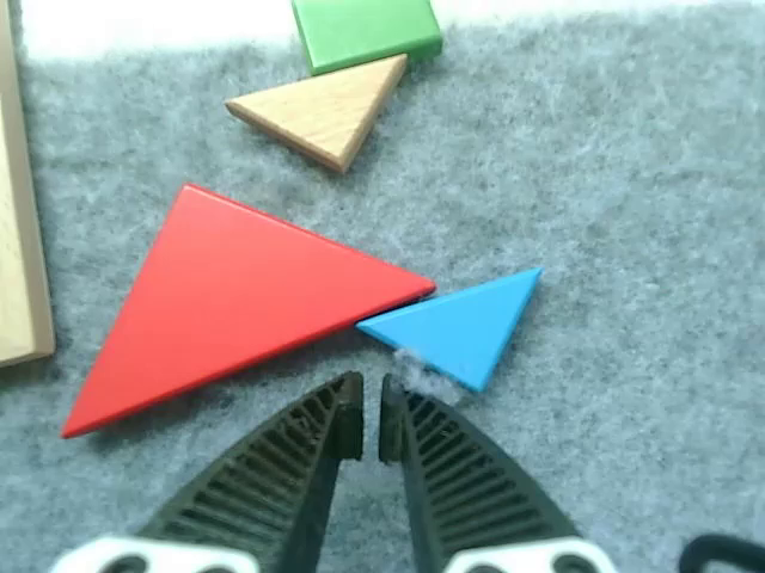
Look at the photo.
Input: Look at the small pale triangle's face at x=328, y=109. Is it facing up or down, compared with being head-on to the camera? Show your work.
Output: Normal (right, down, forward): x=-0.02, y=-0.16, z=-0.99
Result: up
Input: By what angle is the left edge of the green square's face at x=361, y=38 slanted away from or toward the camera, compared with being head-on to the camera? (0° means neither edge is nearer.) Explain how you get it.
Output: Normal (right, down, forward): x=-0.03, y=-0.14, z=-0.99
Result: 4° away
